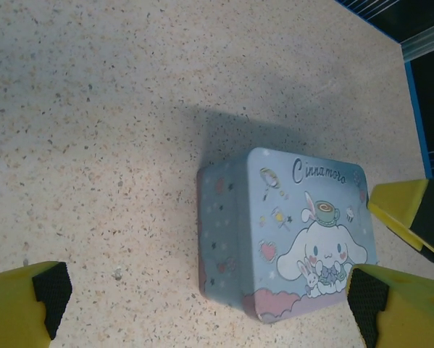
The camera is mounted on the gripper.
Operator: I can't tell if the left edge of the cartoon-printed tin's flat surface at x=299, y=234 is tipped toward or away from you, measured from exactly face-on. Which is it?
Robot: Toward me
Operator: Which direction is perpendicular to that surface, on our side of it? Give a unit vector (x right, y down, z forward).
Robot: [0.58, -0.16, -0.80]
